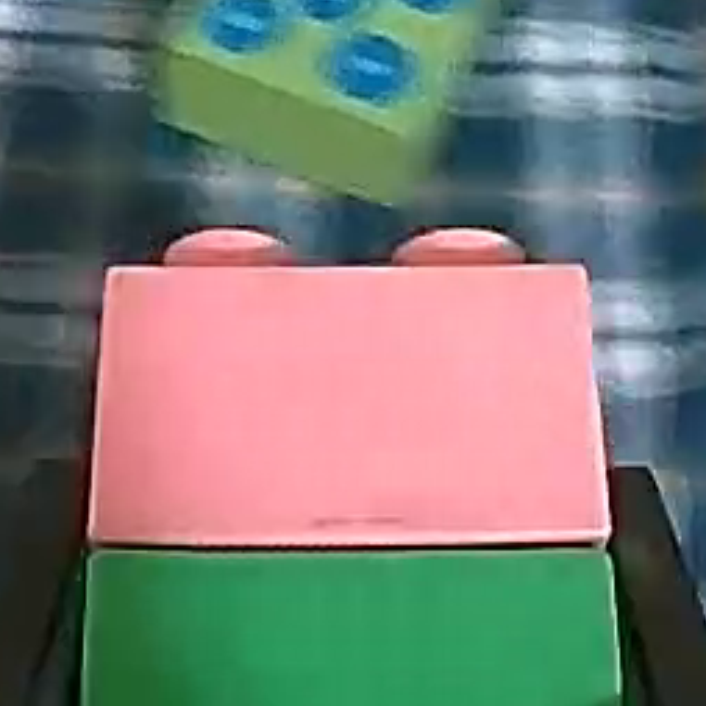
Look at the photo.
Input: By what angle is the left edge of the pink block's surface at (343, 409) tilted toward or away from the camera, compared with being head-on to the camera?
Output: 0°
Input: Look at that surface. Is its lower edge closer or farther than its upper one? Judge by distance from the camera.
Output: closer
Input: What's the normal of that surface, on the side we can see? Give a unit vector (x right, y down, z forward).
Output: (0.00, -0.41, -0.91)
